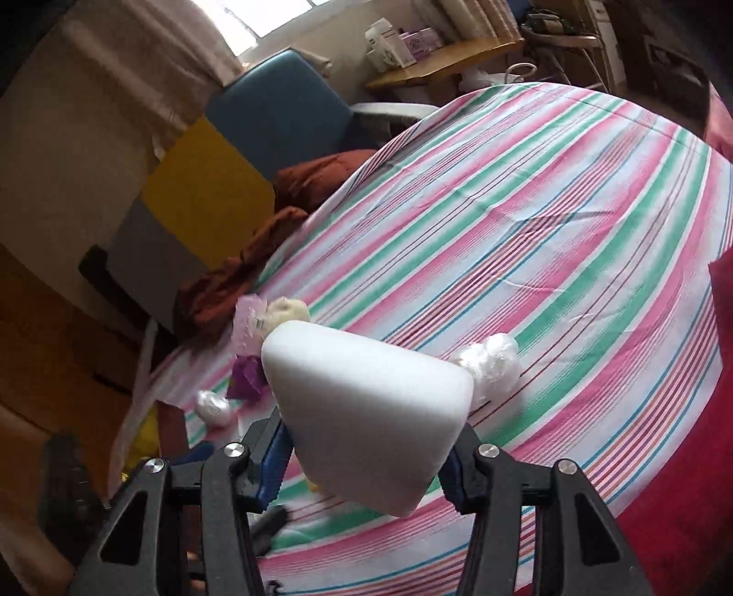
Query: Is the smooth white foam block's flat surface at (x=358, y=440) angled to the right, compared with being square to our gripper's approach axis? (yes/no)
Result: No
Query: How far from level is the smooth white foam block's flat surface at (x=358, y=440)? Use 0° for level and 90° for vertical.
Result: 63°
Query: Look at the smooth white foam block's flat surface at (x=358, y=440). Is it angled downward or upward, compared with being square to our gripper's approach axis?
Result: Down
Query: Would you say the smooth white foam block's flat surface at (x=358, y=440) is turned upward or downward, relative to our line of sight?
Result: Down
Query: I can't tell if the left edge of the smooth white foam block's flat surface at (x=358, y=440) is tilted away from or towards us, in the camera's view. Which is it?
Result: Away
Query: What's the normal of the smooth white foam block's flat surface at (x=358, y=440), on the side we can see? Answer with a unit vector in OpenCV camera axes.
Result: x=-0.34, y=0.48, z=-0.81
